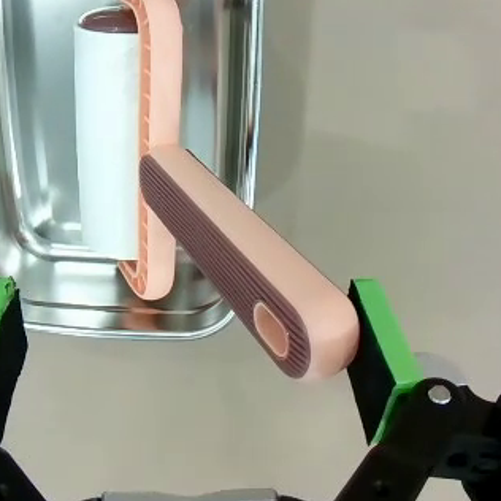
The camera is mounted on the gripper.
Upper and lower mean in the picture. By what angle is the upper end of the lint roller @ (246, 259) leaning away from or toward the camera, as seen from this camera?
away from the camera by 49°

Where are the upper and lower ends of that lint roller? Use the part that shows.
(145, 154) and (347, 364)

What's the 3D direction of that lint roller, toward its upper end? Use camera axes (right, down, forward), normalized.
(-0.49, -0.49, 0.72)

